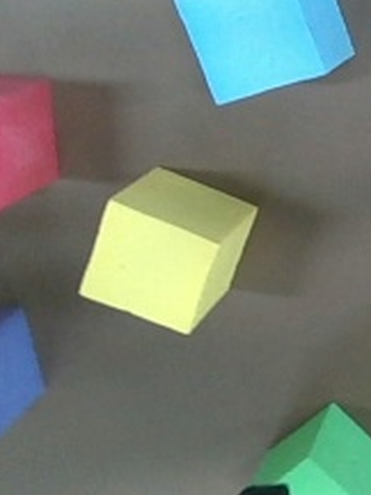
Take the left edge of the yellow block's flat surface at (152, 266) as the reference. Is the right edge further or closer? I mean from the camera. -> closer
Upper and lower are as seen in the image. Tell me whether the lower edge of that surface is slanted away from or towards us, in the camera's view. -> away from us
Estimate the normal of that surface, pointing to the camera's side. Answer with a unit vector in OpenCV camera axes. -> x=-0.40, y=0.36, z=-0.84
